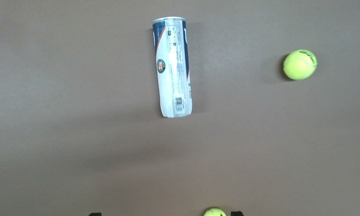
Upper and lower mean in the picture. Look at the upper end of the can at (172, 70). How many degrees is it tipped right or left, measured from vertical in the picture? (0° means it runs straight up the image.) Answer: 4° left
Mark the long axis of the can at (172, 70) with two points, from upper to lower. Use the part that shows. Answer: (169, 17) and (176, 117)
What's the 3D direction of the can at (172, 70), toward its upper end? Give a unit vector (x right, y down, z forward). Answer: [-0.07, -0.98, -0.16]
